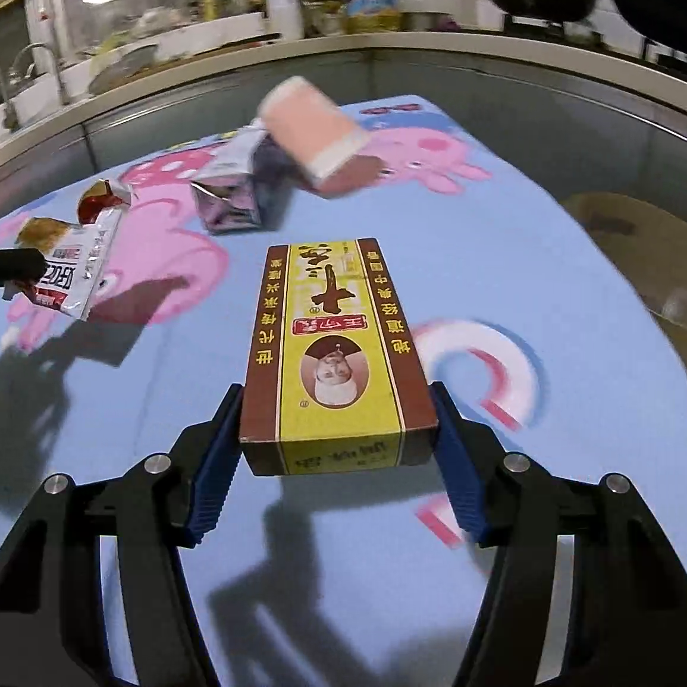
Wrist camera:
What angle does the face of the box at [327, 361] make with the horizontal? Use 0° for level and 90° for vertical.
9 deg
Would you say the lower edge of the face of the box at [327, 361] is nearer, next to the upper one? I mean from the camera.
yep
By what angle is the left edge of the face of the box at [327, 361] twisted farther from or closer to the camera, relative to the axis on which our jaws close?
farther from the camera by 3 deg
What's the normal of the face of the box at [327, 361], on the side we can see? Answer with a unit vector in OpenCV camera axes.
x=-0.04, y=-0.73, z=-0.69
